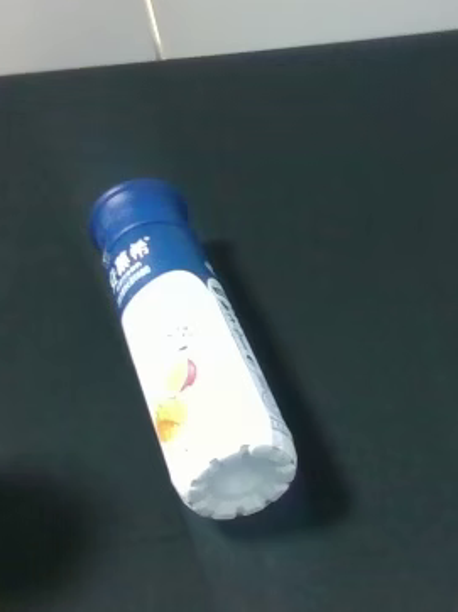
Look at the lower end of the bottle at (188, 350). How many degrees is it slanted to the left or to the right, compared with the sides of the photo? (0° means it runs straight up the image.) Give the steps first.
Ends: lower (250, 514); upper (124, 182)
Result: 21° to the right.
